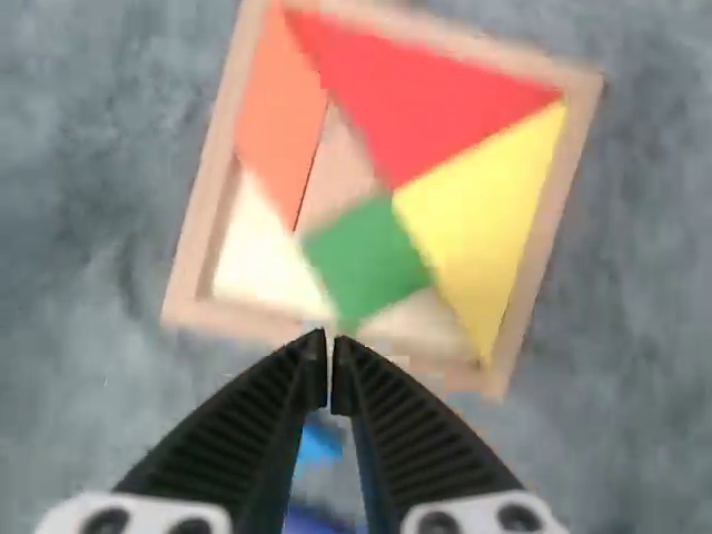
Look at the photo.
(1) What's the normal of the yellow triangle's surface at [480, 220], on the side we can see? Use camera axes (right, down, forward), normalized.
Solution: (0.04, 0.09, -1.00)
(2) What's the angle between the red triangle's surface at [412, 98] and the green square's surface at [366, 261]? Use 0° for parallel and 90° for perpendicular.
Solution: 1°
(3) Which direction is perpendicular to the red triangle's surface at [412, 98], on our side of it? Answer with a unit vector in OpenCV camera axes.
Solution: (0.04, 0.05, -1.00)
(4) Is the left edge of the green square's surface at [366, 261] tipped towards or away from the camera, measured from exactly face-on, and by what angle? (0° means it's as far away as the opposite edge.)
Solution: 3° towards the camera
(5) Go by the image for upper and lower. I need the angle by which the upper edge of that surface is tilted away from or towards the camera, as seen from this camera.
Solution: 1° towards the camera
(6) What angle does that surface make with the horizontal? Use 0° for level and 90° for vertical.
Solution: 3°
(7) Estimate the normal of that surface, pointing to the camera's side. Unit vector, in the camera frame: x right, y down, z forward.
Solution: (0.03, 0.04, -1.00)
